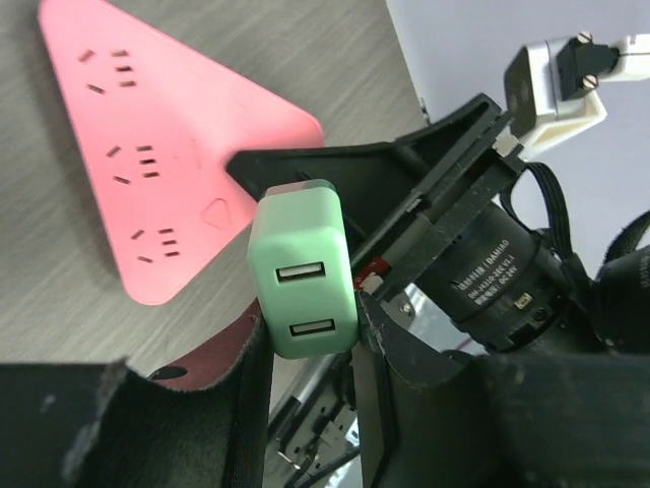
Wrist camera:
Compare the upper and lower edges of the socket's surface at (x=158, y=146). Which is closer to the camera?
Upper
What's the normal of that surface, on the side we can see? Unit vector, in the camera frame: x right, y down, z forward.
x=0.11, y=0.37, z=-0.92
